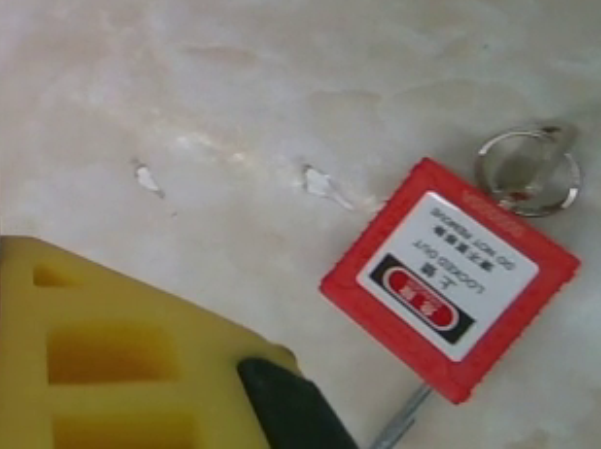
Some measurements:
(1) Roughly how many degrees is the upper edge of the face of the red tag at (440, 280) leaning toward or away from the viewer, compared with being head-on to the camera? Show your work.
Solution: Normal (right, down, forward): x=-0.17, y=0.02, z=-0.99
Result: 4 degrees toward the viewer
